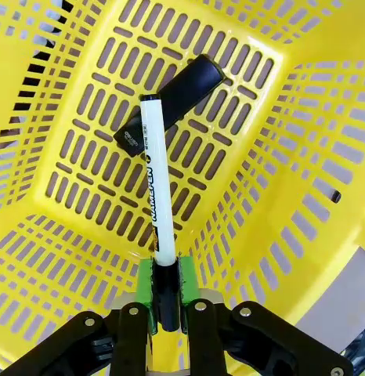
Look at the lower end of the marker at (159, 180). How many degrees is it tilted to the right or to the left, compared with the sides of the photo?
6 degrees to the right

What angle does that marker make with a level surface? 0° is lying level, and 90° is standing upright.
1 degree

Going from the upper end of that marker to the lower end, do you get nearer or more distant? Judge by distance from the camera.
more distant

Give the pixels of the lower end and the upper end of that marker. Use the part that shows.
(166, 266) and (150, 94)

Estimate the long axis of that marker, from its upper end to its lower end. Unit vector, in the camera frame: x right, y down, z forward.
[0.07, 0.96, 0.29]

